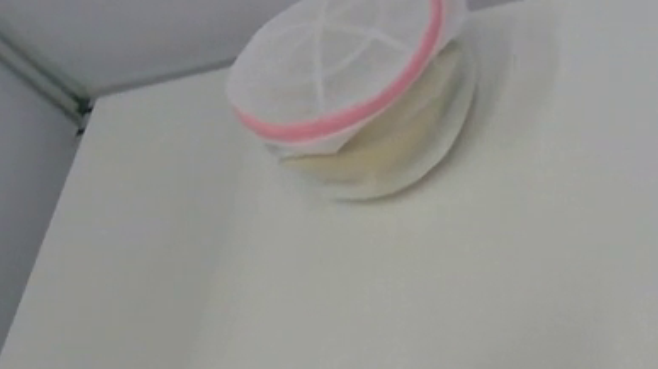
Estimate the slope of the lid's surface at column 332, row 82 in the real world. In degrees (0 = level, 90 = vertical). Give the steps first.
Normal (right, down, forward): (-0.42, -0.49, -0.76)
Up: (-0.52, -0.56, -0.64)
Result: 10°
